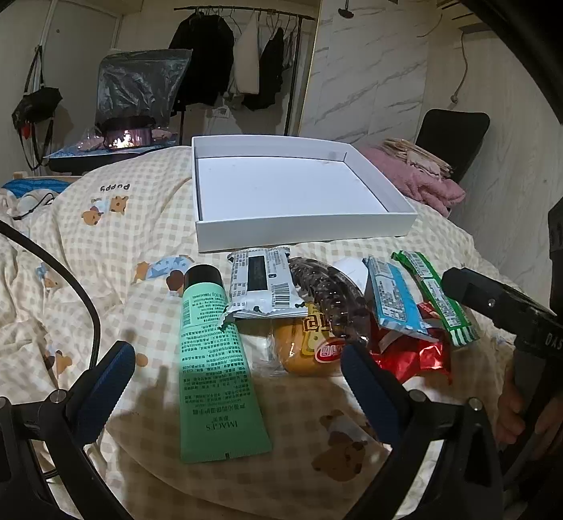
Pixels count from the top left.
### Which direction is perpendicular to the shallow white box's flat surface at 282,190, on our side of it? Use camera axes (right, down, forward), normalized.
(0.19, -0.62, -0.76)

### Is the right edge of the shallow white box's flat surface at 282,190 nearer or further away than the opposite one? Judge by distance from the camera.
further away

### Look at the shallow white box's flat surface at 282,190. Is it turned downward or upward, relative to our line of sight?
up

